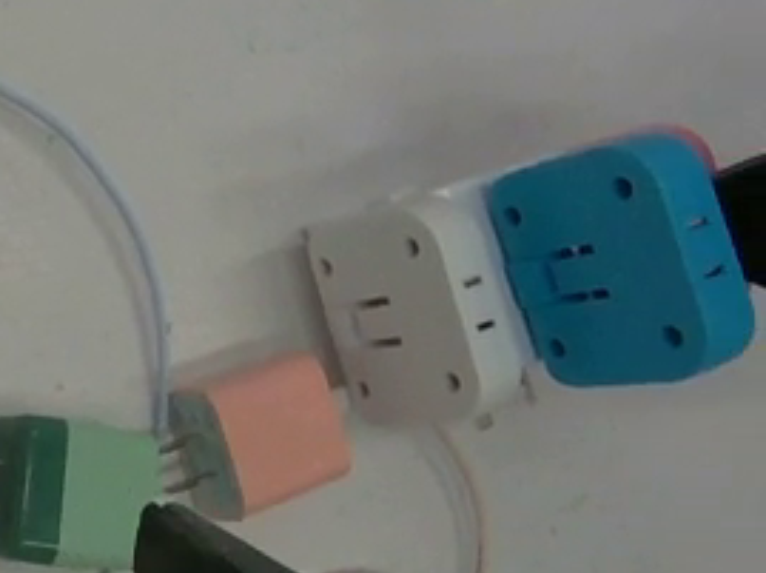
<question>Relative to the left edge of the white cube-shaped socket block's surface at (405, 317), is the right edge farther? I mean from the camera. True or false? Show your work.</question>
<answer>Normal (right, down, forward): x=-0.74, y=0.24, z=-0.63
Result: false</answer>
